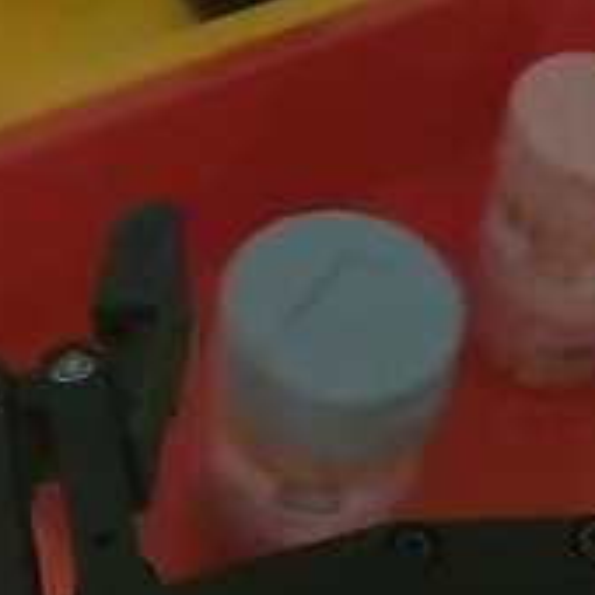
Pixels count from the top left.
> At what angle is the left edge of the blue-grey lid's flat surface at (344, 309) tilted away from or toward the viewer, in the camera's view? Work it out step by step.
Normal (right, down, forward): [0.11, -0.59, -0.80]
Result: 9° toward.
